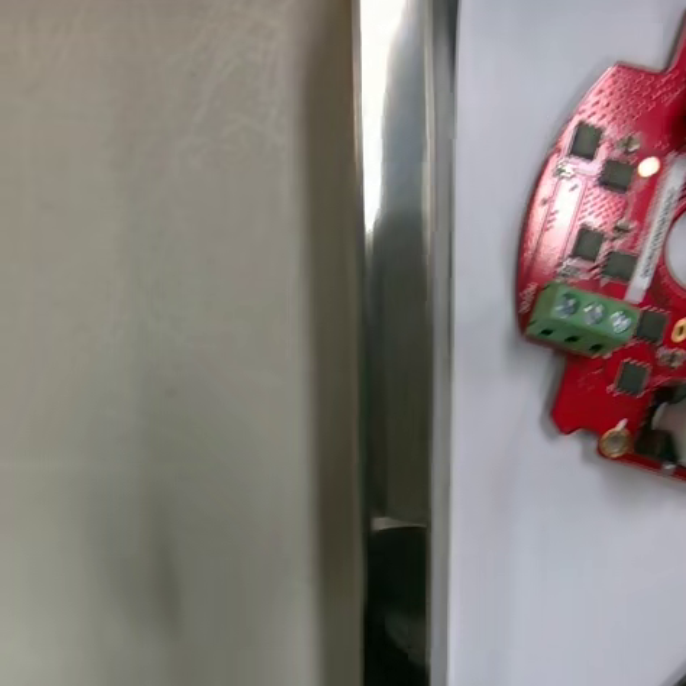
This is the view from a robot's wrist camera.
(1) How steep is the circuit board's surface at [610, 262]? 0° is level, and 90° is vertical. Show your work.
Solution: Normal (right, down, forward): [0.11, -0.01, -0.99]
Up: [0.15, 0.01, -0.99]
Result: 2°
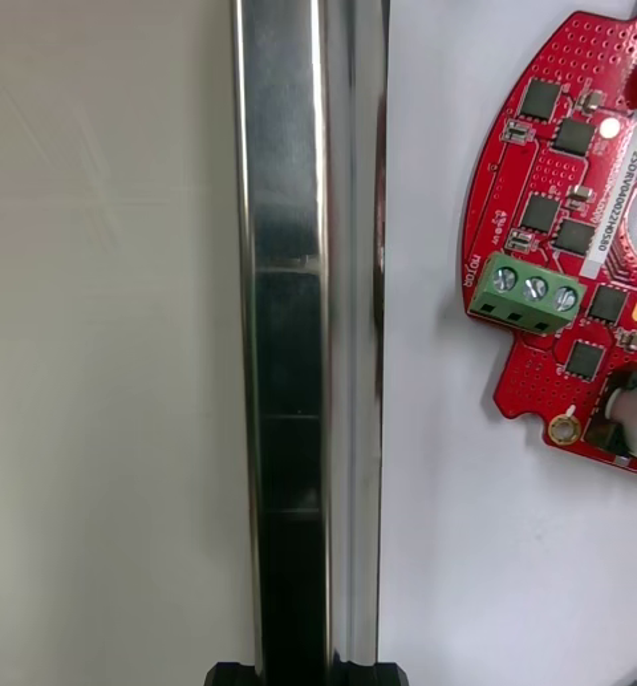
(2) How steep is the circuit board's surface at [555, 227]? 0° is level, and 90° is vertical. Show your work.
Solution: Normal (right, down, forward): [-0.04, 0.06, -1.00]
Up: [-0.05, 0.07, -1.00]
Result: 1°
